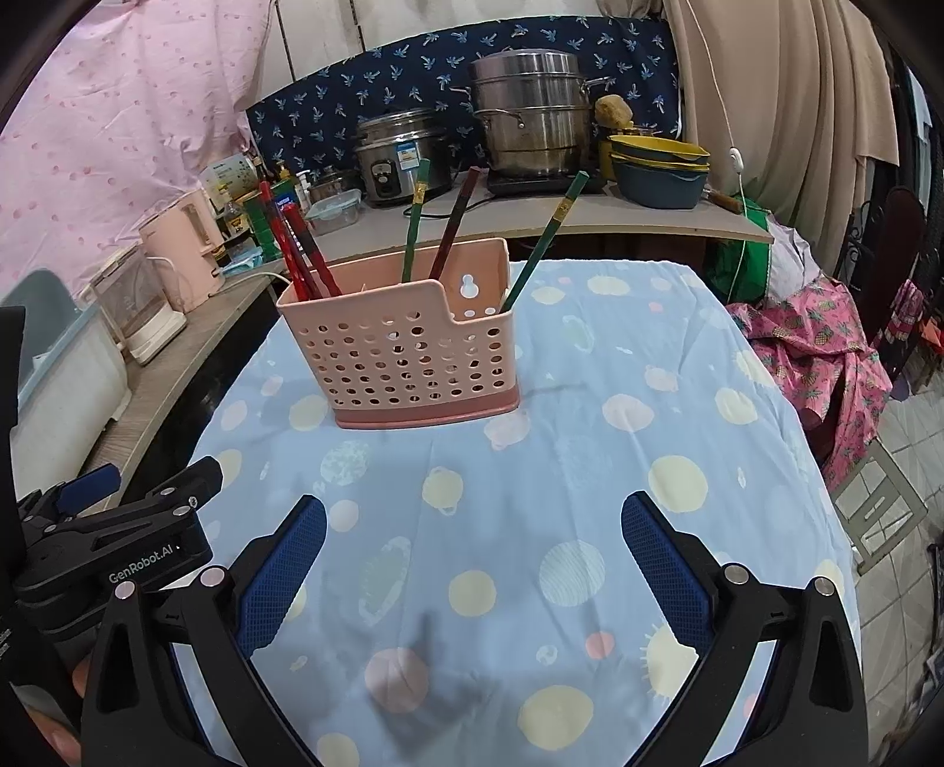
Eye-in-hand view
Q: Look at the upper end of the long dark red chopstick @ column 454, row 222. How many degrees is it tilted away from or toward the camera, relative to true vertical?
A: Toward by 1°
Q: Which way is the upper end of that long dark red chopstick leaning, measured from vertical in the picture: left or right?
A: Right
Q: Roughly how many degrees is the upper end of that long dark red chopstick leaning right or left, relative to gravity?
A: Right by 28°
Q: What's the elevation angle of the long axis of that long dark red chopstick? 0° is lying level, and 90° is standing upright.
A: 62°
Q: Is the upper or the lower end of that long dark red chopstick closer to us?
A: Upper
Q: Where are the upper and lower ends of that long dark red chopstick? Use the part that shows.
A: column 475, row 166 and column 433, row 279
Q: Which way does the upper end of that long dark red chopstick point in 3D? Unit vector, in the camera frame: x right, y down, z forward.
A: (0.34, -0.70, -0.63)
